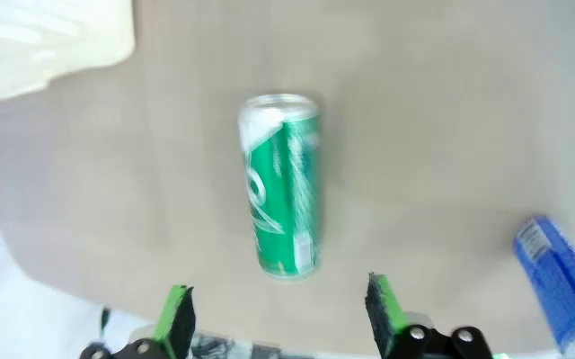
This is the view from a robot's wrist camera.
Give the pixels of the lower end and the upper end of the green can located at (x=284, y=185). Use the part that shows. (x=292, y=277) and (x=276, y=94)
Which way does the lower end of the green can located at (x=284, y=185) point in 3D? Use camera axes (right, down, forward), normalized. [0.07, 0.90, 0.43]
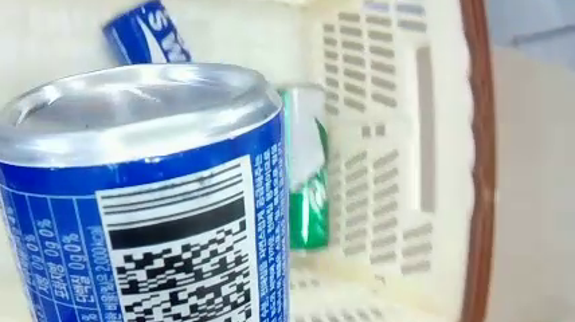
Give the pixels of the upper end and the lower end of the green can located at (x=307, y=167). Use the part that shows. (x=300, y=85) and (x=310, y=250)
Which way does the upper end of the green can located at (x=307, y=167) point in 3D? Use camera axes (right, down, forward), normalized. [-0.06, -1.00, 0.00]
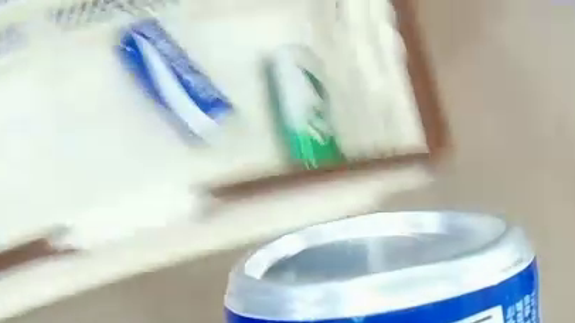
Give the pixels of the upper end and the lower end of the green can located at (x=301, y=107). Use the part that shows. (x=287, y=46) and (x=317, y=168)
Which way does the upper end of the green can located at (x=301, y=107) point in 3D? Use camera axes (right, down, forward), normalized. [-0.24, -0.94, 0.23]
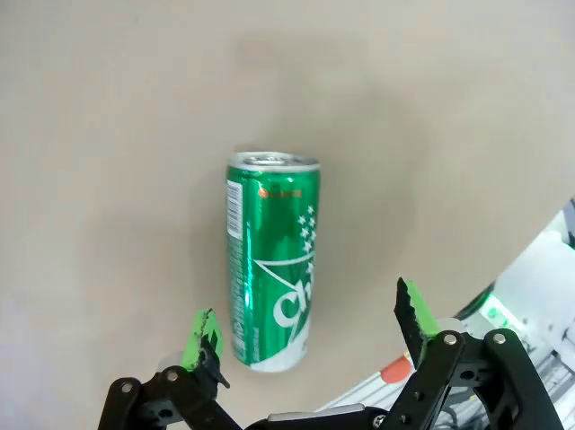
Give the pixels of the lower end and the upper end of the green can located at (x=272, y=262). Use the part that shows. (x=267, y=372) and (x=277, y=152)
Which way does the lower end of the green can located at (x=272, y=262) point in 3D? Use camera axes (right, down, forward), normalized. [-0.06, 0.95, 0.30]
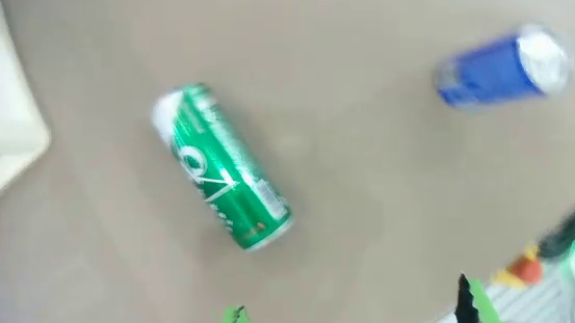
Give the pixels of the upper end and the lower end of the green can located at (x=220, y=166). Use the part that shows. (x=169, y=92) and (x=274, y=240)
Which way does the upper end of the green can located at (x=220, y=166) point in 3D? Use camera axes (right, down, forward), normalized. [-0.57, -0.82, -0.05]
